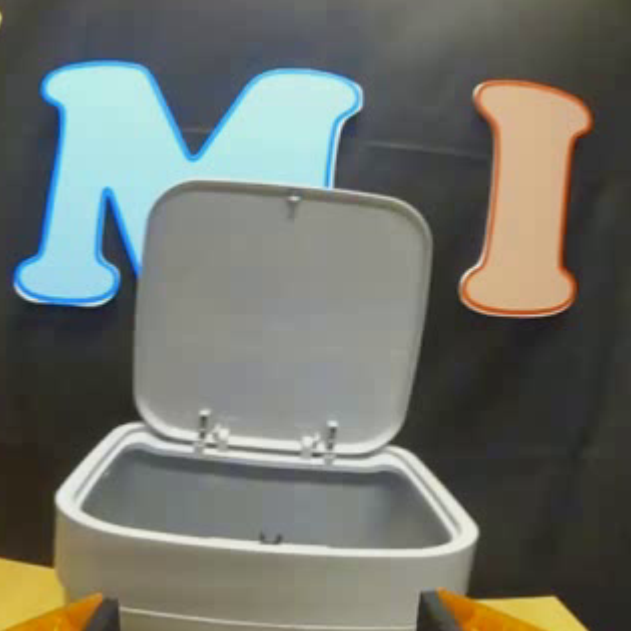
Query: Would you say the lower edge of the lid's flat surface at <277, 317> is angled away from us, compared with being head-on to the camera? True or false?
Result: True.
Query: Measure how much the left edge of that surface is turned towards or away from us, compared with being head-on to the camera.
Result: 2 deg towards.
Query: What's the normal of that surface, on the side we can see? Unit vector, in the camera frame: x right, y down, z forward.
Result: (0.09, 0.23, -0.97)
